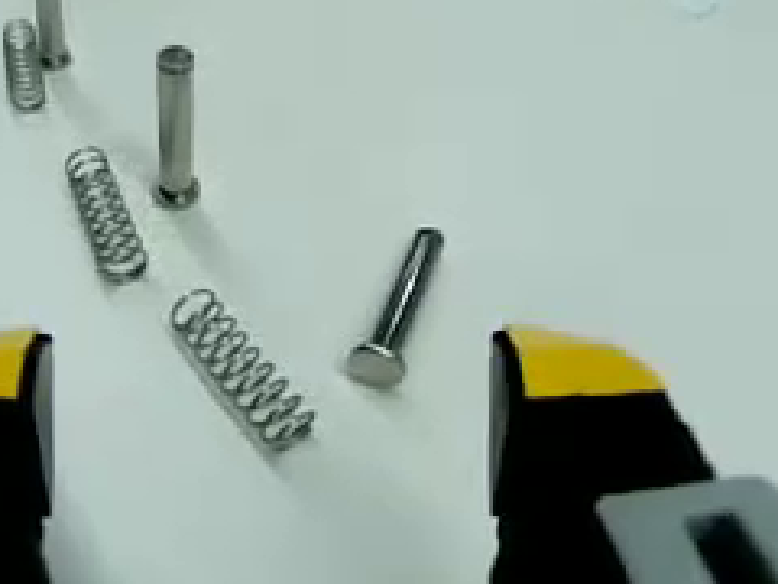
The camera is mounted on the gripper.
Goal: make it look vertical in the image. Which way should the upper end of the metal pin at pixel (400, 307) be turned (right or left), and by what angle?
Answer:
Turn it 22 deg left
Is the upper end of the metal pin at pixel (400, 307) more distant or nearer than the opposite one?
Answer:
More distant
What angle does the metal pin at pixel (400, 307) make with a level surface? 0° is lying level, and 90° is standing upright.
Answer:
2 deg
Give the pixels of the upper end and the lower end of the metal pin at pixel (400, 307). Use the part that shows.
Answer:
(431, 228) and (367, 385)
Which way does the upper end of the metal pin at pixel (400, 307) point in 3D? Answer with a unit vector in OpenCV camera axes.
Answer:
[0.29, -0.69, 0.66]
